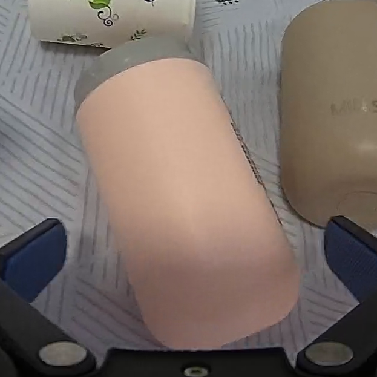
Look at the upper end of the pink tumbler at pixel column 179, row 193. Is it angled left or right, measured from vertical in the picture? left
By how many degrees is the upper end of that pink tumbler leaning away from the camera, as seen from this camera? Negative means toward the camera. 14
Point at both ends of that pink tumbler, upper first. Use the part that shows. column 131, row 42 and column 230, row 343
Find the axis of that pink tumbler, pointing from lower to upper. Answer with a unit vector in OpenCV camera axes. x=-0.31, y=-0.93, z=0.22
